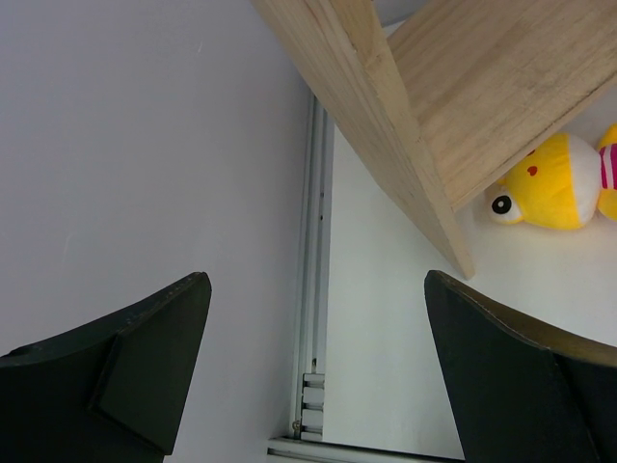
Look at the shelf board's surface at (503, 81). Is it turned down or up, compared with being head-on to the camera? up
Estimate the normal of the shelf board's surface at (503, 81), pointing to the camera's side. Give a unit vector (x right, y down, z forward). [-0.46, -0.34, -0.82]
